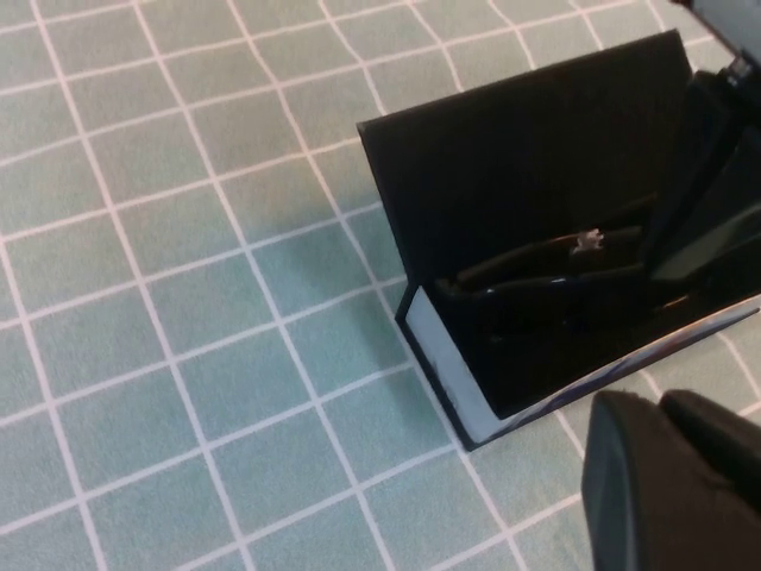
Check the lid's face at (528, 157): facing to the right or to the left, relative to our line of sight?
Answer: right
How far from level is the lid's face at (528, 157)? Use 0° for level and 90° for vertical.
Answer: 28 degrees
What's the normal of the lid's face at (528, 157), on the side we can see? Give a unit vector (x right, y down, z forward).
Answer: (0.31, -0.01, -0.95)
